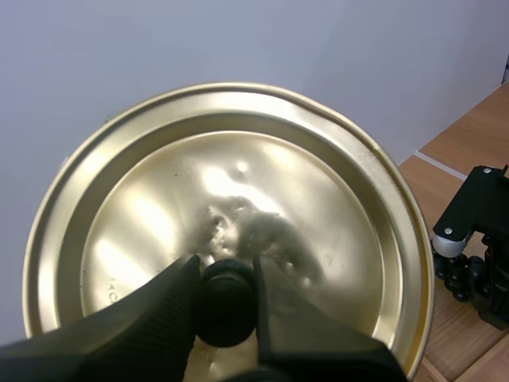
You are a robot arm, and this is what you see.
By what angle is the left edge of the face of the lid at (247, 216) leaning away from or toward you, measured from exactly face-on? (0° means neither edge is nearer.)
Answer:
2 degrees away from me
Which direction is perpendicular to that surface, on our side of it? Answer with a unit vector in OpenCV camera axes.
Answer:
[-0.01, -0.03, -1.00]
